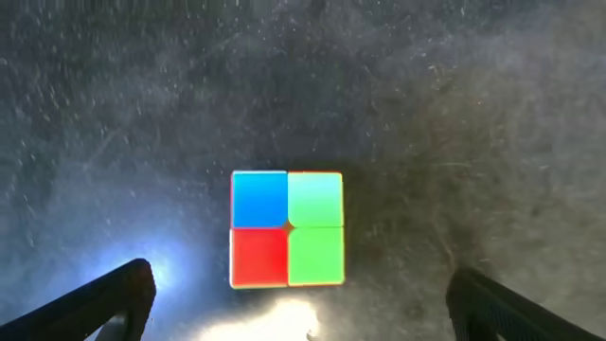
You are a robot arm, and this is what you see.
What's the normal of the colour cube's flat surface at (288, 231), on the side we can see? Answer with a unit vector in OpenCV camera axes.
[0.10, -0.12, -0.99]
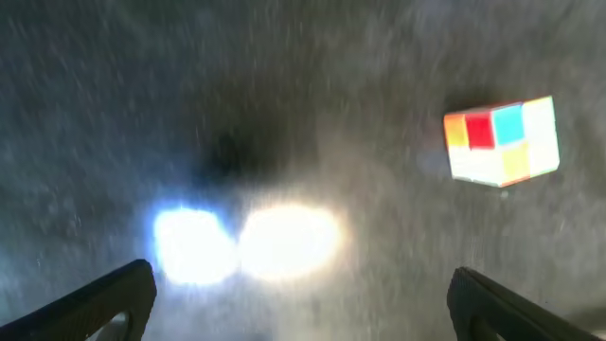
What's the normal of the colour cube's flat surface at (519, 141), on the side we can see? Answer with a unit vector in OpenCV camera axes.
[0.20, 0.10, -0.98]
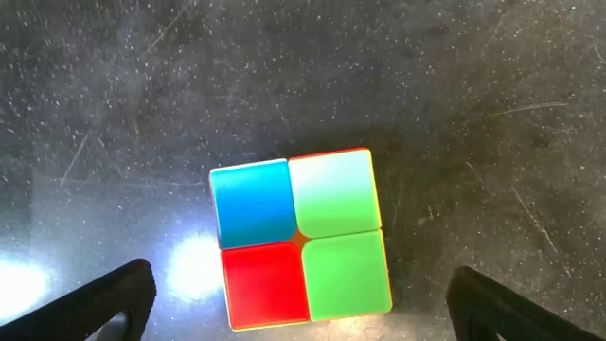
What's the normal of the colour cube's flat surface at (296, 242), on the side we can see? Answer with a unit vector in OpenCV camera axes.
[-0.05, -0.03, -1.00]
